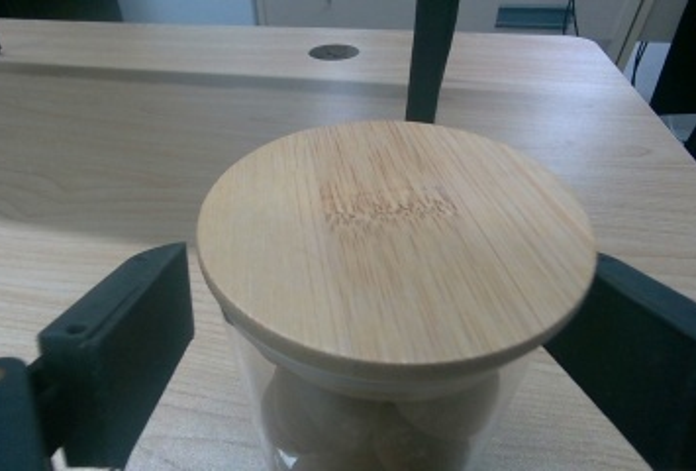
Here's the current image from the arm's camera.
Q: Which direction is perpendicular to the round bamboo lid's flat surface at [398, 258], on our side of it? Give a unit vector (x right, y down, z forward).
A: (0.01, -0.76, -0.64)
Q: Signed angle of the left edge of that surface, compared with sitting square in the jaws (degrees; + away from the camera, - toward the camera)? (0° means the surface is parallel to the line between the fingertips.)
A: 1
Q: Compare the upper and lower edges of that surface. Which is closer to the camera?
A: Lower
